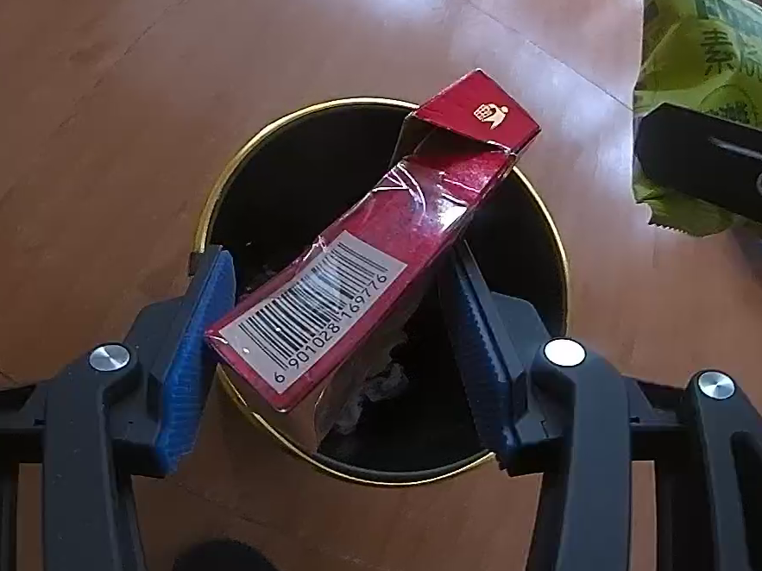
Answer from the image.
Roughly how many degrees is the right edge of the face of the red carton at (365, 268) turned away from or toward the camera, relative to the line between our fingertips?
4 deg toward

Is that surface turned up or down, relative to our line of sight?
up

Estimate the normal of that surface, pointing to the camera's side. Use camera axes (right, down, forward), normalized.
(0.01, -0.46, -0.89)

